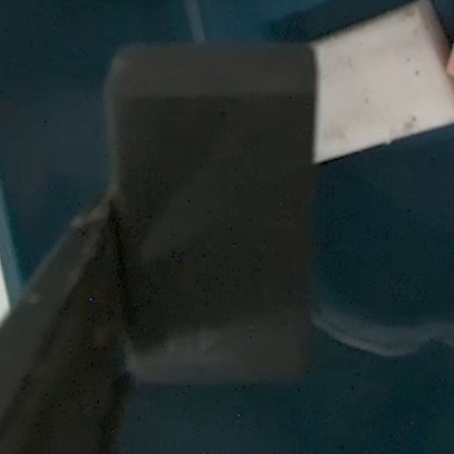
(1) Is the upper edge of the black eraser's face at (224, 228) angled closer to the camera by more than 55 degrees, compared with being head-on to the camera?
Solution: Nope
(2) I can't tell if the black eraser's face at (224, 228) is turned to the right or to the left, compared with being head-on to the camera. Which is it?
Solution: Left
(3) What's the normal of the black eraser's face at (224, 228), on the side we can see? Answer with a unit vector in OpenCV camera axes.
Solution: (-0.13, 0.59, -0.80)
